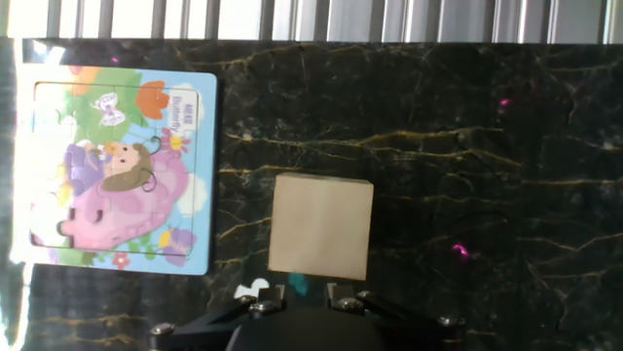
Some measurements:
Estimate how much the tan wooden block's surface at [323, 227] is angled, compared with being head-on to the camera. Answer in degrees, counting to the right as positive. -2
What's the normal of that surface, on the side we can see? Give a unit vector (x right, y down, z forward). (-0.07, 0.03, -1.00)
